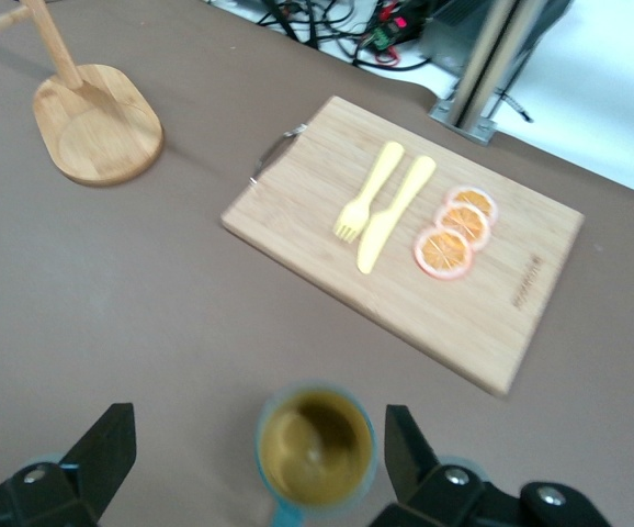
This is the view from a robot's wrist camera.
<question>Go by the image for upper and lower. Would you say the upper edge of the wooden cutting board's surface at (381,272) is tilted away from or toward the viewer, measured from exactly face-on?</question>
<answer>away</answer>
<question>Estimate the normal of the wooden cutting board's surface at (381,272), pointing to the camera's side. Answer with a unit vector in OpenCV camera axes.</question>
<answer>(0.07, -0.46, -0.88)</answer>
